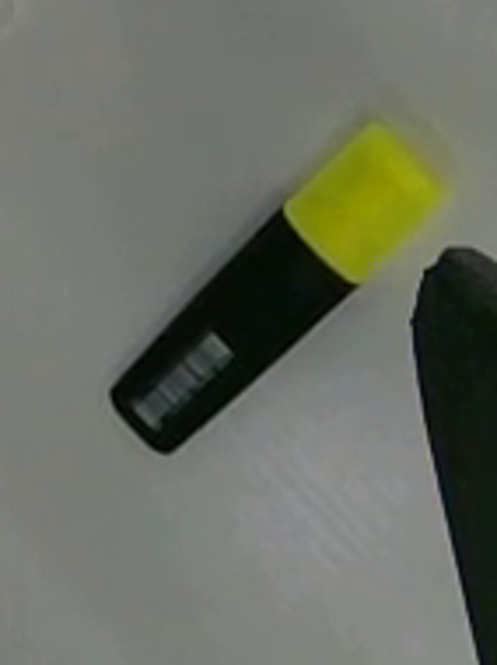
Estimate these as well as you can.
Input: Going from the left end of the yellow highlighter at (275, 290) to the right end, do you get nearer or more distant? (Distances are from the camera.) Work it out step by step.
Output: Ends: right (415, 150); left (133, 431)
Axis, left to right (right, down, forward): x=0.67, y=-0.65, z=-0.36
Result: Nearer.
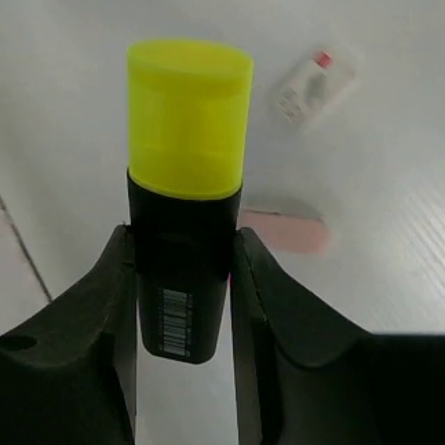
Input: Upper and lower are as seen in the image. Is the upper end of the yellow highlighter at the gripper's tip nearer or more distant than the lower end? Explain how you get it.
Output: Ends: upper (191, 39); lower (179, 362)
Axis, lower to upper (right, down, forward): x=0.07, y=-0.79, z=-0.60
Result: Nearer.
